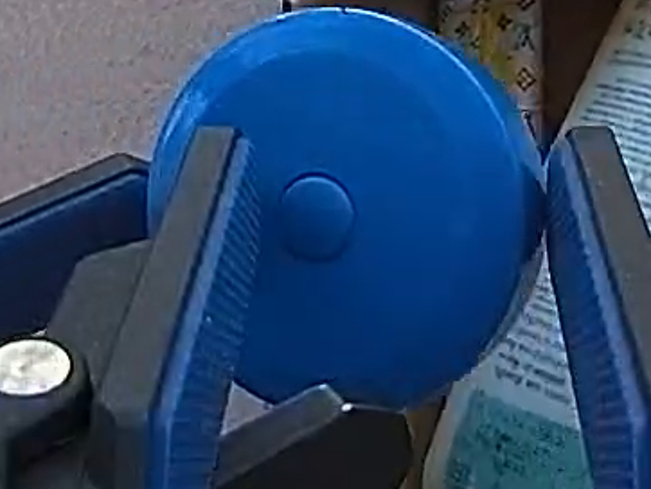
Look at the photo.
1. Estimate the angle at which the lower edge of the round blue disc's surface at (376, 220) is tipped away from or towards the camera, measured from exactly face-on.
Away from the camera by 7 deg
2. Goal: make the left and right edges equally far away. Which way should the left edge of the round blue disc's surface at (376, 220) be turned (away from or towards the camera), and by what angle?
Turn it towards the camera by 10 deg
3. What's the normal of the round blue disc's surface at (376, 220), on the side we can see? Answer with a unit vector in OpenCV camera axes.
[-0.22, 0.13, -0.97]
